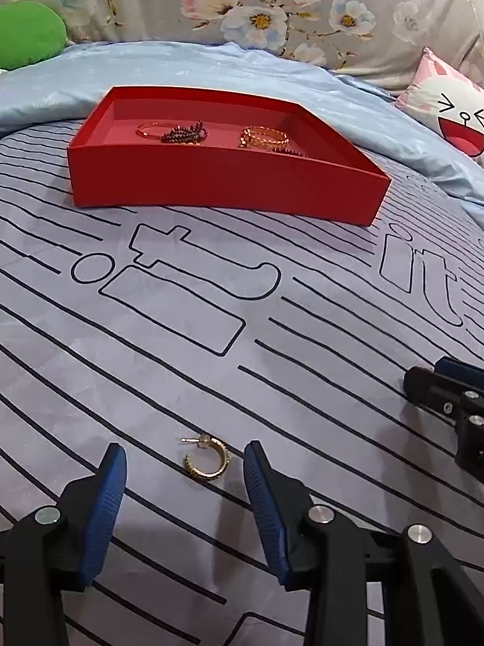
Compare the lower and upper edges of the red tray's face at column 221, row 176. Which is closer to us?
The upper edge
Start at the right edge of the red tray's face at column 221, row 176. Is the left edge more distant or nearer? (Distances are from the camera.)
Nearer
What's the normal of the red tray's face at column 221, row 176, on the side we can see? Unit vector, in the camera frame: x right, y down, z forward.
[0.15, 0.79, -0.59]
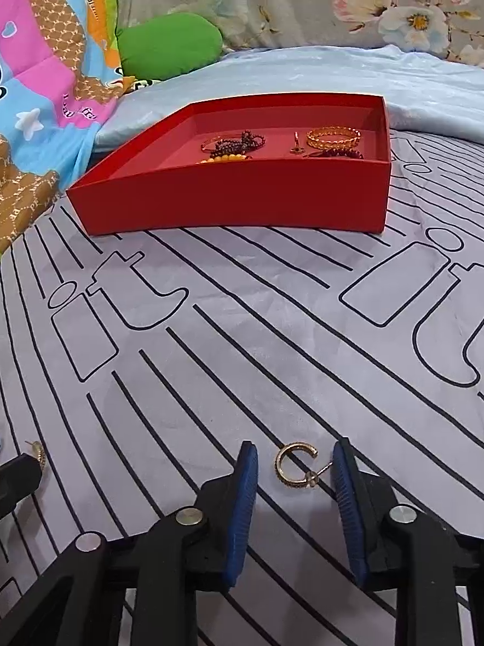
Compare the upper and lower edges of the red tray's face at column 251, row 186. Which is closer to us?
The upper edge
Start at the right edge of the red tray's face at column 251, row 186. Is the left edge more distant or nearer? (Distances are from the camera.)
More distant
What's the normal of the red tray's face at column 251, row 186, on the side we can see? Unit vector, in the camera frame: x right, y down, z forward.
[-0.27, 0.78, -0.56]
